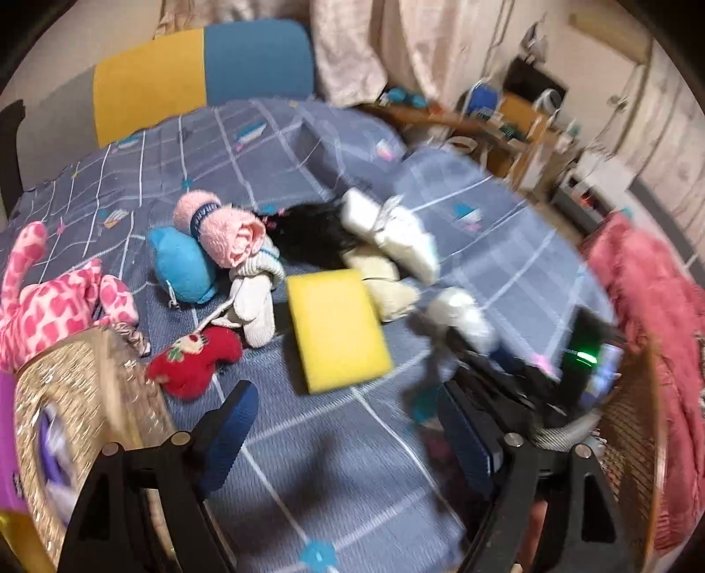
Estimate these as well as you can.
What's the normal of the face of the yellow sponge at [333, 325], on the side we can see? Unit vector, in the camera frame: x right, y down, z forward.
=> [0.21, -0.50, -0.84]
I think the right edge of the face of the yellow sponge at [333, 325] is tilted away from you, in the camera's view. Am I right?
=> Yes
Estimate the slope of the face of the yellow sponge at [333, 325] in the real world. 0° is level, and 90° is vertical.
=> 10°
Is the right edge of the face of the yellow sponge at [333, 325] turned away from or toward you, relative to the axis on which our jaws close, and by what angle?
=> 10° away from me
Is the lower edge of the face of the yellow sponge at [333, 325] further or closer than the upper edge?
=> Closer
